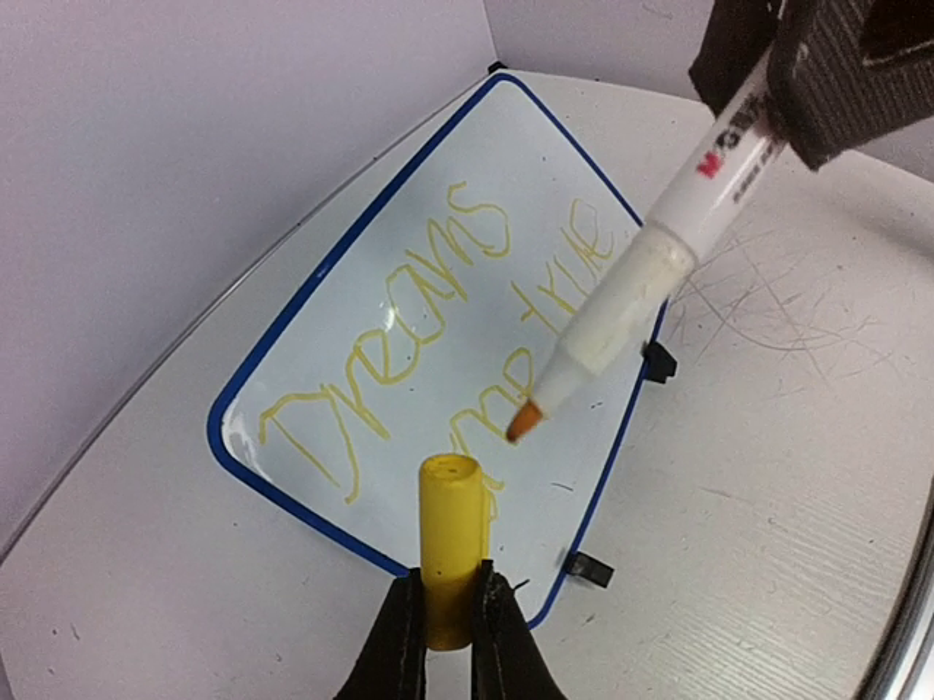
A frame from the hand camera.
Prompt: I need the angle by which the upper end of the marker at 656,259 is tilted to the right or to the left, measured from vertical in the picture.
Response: right by 36°

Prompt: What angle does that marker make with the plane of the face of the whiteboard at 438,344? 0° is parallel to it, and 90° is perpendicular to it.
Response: 42°

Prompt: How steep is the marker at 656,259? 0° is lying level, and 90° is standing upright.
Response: 33°

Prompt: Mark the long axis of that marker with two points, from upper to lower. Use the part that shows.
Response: 788,66 and 511,442

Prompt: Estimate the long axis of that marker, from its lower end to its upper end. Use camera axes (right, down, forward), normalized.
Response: (0.56, -0.77, -0.31)

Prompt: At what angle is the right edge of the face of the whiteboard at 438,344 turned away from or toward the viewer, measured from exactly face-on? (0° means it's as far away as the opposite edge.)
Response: away by 32°

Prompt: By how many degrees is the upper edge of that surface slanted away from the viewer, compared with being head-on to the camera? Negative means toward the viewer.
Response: 9

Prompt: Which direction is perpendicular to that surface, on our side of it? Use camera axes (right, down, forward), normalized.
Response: (0.58, -0.13, -0.81)

